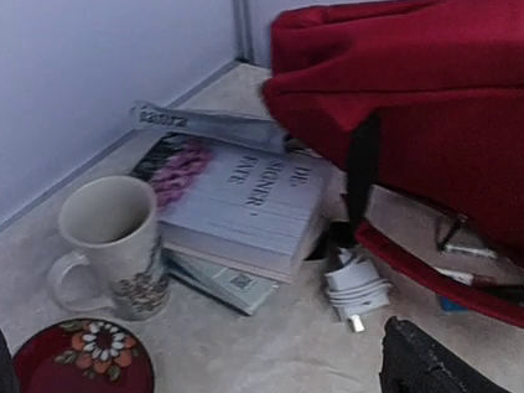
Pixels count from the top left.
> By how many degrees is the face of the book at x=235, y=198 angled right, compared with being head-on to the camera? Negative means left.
-3
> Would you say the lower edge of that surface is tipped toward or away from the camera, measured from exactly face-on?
toward the camera
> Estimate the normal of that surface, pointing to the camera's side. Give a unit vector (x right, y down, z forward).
x=0.00, y=-0.76, z=-0.65
